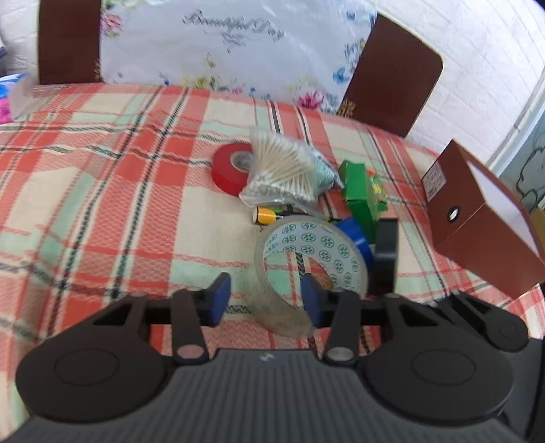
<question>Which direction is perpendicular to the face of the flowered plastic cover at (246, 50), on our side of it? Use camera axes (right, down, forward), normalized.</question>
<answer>(0.13, 0.77, -0.63)</answer>
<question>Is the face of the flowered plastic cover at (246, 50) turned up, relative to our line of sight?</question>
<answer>No.</answer>
